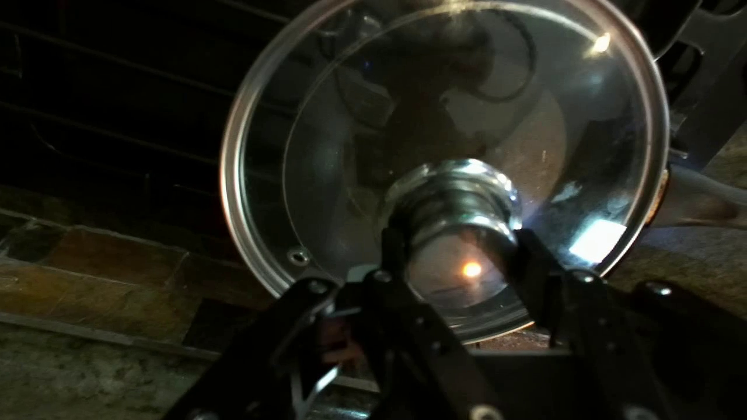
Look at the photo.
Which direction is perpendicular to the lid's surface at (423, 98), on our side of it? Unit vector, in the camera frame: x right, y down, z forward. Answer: [0.05, 0.51, -0.86]
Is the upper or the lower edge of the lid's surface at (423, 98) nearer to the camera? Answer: The upper edge
